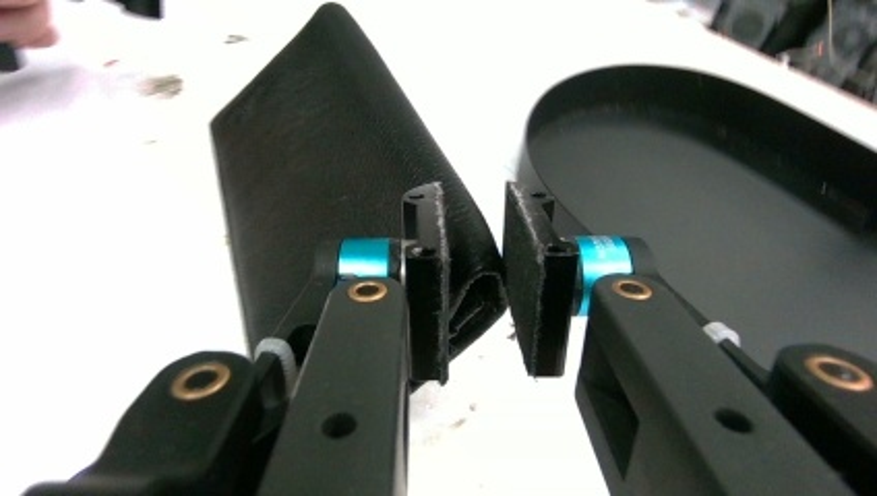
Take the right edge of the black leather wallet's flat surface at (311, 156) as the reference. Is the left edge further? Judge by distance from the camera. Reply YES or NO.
YES
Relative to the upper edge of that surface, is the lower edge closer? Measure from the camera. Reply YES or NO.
YES
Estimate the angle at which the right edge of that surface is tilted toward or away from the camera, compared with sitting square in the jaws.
toward the camera by 34 deg
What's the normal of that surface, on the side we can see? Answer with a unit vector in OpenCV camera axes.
(-0.55, -0.32, -0.77)
